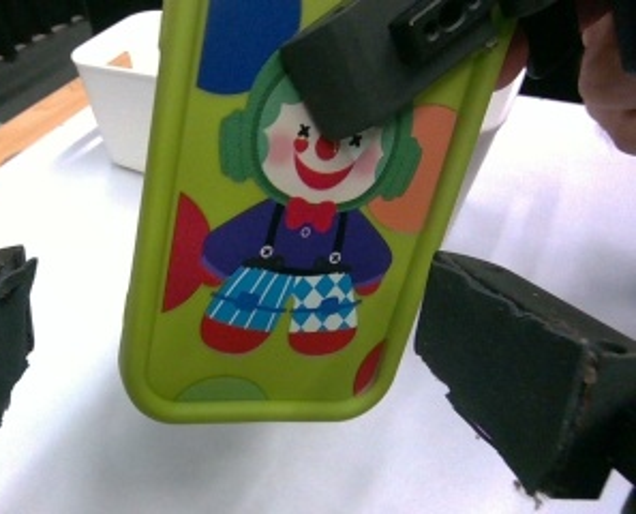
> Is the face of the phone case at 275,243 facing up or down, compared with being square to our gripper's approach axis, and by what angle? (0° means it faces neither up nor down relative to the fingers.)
Down by 2 degrees.
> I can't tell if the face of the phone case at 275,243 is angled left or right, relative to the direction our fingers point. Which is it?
Right.
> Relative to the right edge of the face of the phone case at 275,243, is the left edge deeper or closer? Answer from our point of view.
Closer.
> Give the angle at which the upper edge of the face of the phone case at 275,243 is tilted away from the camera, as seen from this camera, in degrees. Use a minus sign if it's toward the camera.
-20
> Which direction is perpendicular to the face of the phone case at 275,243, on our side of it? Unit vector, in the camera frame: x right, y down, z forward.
[0.42, 0.35, -0.84]
